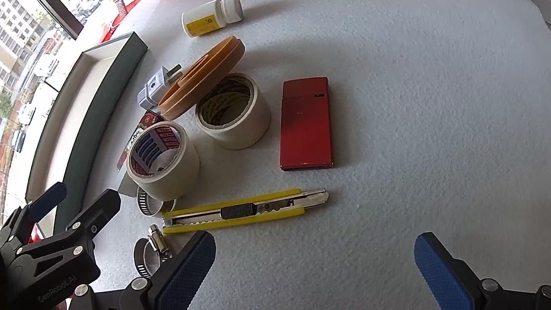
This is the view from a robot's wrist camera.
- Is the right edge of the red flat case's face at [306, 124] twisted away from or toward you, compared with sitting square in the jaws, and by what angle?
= toward by 8°
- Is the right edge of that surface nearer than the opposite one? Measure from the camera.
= yes
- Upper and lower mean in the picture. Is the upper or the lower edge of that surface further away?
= upper
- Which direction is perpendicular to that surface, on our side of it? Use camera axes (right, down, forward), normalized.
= x=-0.29, y=-0.33, z=-0.90
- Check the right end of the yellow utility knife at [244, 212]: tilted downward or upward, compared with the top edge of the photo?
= up
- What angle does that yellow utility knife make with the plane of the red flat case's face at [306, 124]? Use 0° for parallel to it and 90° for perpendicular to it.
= 1°
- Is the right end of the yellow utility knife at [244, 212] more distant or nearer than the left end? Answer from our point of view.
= nearer
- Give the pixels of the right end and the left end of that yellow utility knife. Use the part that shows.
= [328, 195] and [161, 225]
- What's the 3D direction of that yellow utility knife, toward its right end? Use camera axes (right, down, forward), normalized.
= x=0.95, y=-0.22, z=-0.21
